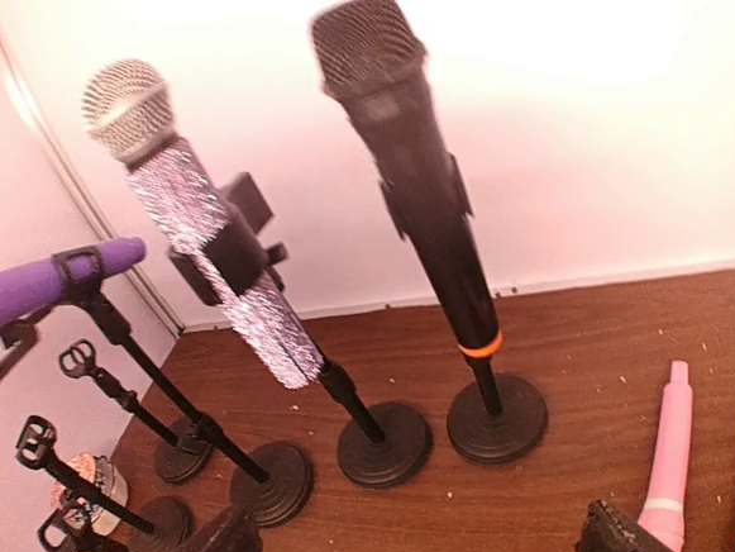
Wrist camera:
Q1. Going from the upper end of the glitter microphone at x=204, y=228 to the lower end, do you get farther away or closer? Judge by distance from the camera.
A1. farther away

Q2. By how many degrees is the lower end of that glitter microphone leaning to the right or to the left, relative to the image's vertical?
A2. 33 degrees to the right

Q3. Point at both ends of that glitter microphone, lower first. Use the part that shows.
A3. x=313, y=381 and x=108, y=66

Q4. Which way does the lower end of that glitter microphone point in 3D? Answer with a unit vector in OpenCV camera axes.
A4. x=0.38, y=0.75, z=0.53

